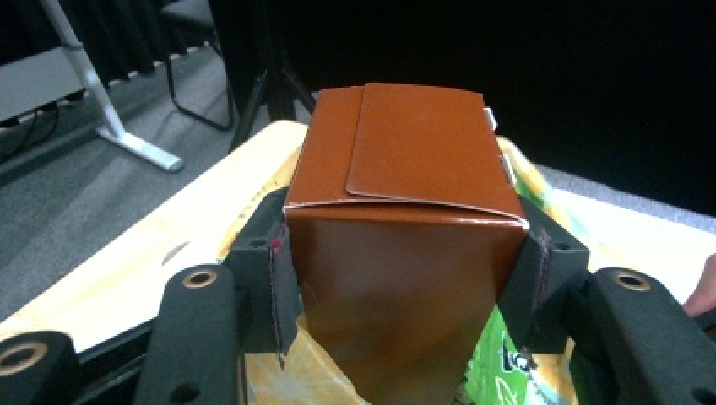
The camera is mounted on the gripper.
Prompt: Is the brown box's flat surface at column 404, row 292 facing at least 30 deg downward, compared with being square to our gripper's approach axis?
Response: No.

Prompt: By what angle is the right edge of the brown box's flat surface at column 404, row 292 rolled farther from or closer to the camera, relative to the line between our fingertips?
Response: Closer to the camera by 3 deg.

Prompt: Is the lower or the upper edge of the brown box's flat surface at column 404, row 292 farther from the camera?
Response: The lower edge.

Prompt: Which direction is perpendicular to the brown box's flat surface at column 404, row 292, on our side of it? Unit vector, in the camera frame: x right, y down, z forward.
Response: (-0.05, 0.57, -0.82)

